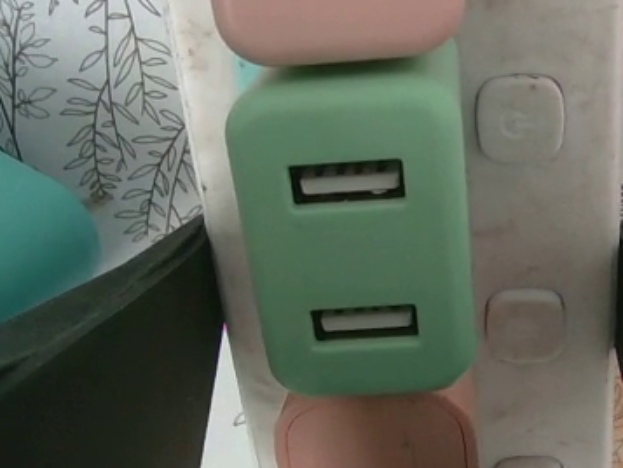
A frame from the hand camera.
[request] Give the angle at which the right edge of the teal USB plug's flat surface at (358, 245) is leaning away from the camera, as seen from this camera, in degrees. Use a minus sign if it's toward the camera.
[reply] -6
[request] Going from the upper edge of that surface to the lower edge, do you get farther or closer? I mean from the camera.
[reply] Farther
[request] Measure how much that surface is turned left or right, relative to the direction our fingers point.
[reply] 0 degrees
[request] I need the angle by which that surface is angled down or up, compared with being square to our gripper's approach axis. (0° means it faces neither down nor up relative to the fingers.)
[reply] 31 degrees up
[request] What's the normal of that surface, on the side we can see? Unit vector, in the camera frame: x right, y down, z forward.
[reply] x=-0.16, y=0.43, z=-0.89
